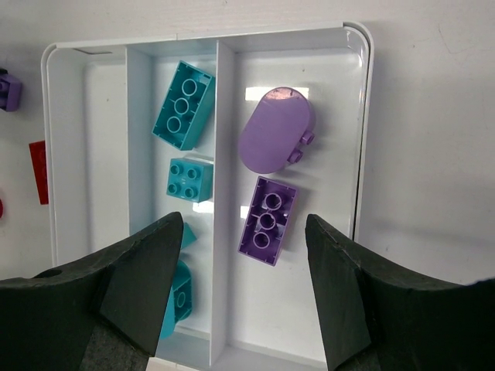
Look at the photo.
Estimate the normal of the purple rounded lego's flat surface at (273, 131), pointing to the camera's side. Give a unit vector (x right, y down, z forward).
x=-0.31, y=0.15, z=-0.94
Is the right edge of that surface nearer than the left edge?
Yep
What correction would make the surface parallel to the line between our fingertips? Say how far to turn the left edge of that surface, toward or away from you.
Turn it toward me by 16°
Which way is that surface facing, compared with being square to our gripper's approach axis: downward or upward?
Upward
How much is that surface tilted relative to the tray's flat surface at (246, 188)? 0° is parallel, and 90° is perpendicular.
1°
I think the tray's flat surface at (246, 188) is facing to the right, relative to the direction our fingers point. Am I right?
Nope
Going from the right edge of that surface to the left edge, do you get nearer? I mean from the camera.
Nope
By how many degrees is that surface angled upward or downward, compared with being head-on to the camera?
Downward by 9°
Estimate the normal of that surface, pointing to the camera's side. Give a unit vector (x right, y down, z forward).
x=-0.32, y=0.13, z=-0.94
